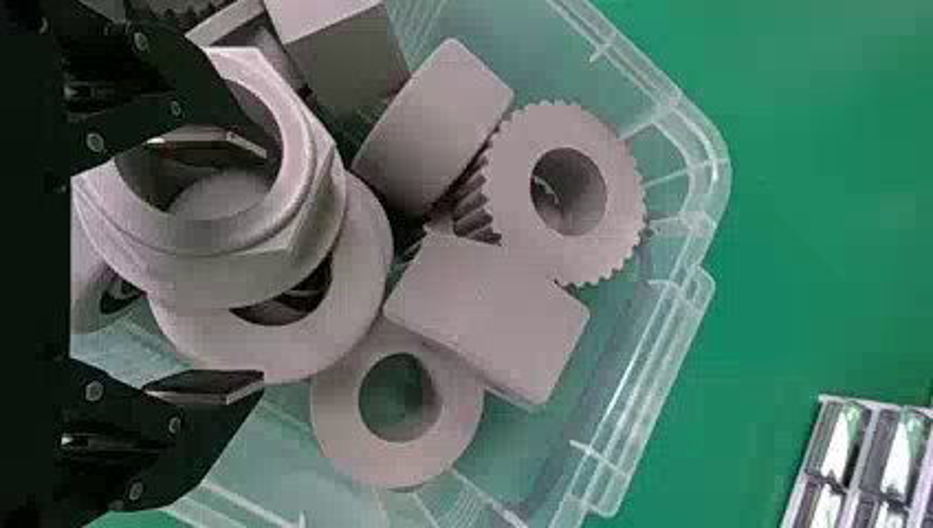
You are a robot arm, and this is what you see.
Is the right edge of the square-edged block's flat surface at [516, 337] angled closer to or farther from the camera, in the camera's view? farther
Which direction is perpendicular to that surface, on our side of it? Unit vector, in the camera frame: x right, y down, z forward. x=0.35, y=-0.15, z=-0.93
